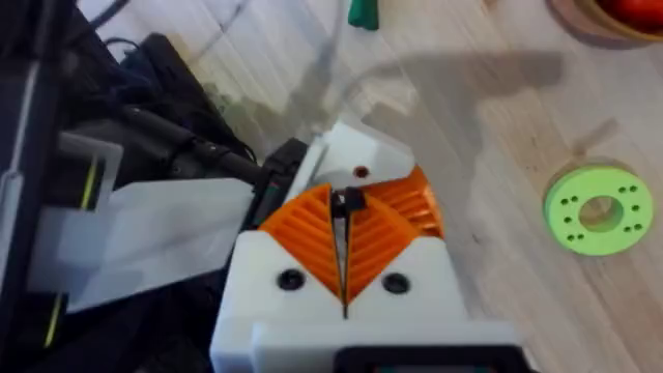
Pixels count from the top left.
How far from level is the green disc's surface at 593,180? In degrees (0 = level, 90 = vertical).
1 deg
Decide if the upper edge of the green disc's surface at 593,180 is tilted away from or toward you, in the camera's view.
Toward me
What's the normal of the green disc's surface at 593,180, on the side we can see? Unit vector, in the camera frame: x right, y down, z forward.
x=-0.23, y=0.28, z=-0.93
